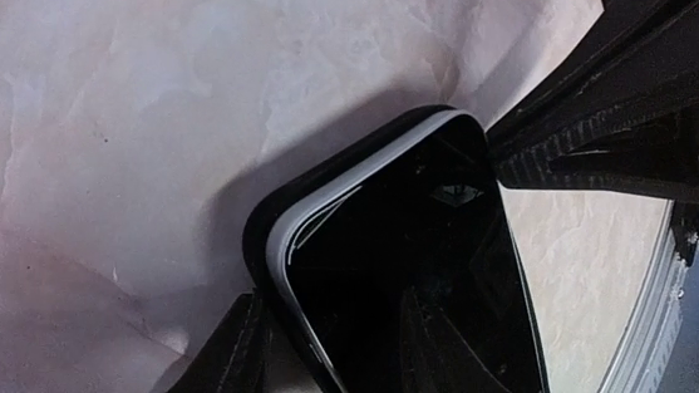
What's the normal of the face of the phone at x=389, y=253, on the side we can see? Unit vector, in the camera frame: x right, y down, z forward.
[0.52, 0.01, -0.86]

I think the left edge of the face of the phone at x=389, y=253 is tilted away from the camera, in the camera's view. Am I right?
No.

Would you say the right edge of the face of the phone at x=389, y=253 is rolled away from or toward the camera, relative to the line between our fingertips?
Away.

